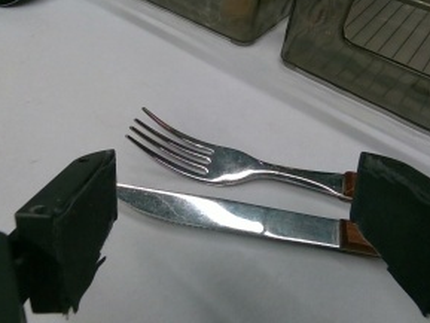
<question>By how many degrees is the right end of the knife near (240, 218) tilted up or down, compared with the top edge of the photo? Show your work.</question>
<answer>Ends: right (379, 243); left (115, 195)
Result: Down by 10 degrees</answer>
